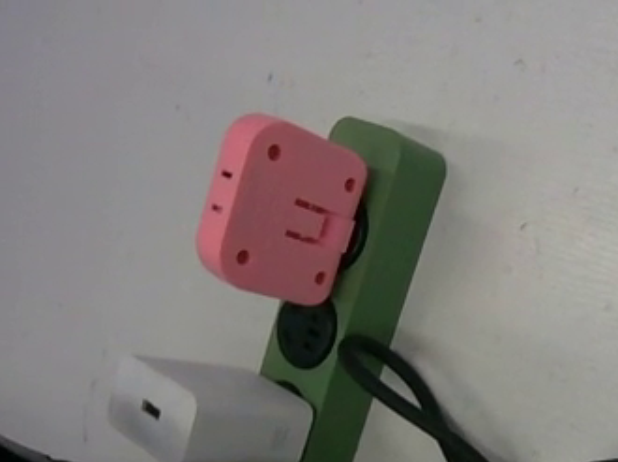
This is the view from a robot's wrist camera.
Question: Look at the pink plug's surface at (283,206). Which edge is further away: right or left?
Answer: Right.

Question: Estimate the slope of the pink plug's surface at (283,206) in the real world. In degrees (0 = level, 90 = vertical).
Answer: 90°.

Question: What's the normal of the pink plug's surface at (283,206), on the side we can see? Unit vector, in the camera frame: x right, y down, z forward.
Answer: (0.58, 0.23, -0.78)

